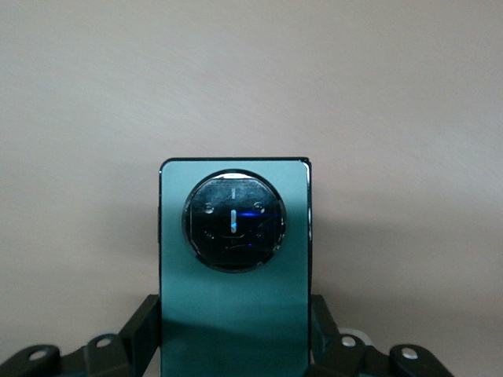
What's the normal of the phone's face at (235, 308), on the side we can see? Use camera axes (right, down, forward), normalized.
[-0.04, -0.02, -1.00]

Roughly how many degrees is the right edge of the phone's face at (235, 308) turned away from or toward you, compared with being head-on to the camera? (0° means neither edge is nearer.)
5° toward

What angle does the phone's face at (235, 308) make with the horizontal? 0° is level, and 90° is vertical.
7°

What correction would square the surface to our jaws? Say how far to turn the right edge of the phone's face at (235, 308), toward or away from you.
turn it 1° away from me

